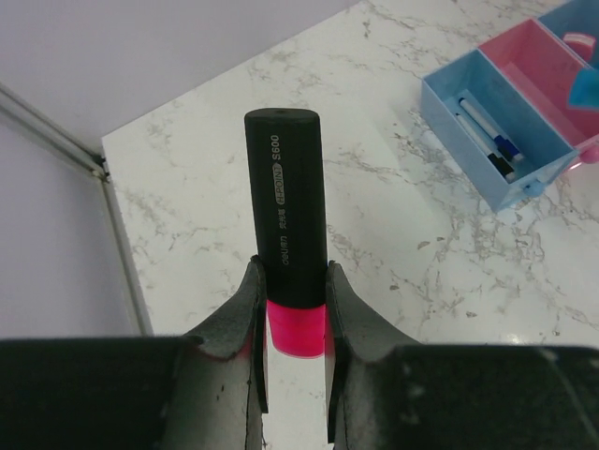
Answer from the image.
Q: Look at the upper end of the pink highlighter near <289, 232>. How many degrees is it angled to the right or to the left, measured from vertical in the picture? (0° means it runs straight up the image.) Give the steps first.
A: Ends: upper <284, 107>; lower <295, 358>
Result: left by 3 deg
